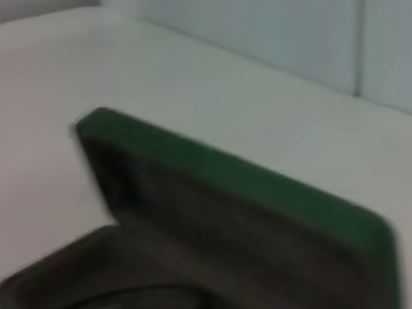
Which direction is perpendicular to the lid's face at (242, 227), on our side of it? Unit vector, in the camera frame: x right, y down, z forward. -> x=-0.62, y=0.67, z=-0.40
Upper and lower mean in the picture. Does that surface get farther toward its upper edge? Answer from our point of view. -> nope
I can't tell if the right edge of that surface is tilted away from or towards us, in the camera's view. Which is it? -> towards
